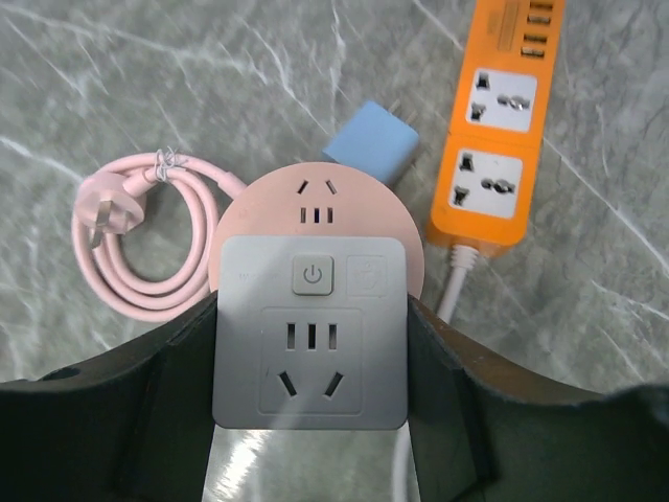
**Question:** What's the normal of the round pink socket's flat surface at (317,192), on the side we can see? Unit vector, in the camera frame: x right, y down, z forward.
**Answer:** x=-0.08, y=-0.33, z=-0.94

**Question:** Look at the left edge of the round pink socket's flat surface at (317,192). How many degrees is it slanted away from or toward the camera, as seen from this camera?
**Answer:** Away from the camera by 8°.

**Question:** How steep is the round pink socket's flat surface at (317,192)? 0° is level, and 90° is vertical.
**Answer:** 7°.

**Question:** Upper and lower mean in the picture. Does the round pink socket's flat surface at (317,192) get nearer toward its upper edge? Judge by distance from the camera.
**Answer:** No.

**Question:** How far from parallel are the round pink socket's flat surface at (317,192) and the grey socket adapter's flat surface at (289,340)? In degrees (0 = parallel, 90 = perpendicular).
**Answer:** 9°.

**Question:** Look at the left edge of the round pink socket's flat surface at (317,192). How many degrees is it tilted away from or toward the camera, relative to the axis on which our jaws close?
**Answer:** Away from the camera by 4°.

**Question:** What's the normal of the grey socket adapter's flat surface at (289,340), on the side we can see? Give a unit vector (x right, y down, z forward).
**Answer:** x=0.04, y=-0.23, z=-0.97

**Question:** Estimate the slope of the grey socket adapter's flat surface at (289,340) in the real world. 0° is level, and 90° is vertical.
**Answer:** 8°.

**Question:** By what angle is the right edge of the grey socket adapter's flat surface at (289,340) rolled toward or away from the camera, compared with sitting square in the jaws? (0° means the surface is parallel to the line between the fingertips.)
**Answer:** Away from the camera by 2°.

